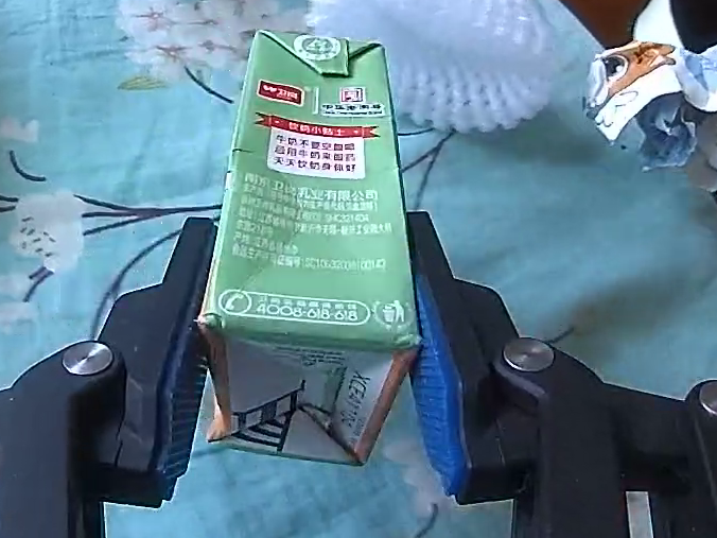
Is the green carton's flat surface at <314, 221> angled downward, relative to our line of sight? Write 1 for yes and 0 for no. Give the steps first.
Normal (right, down, forward): x=0.14, y=-0.56, z=-0.82
Result: 0
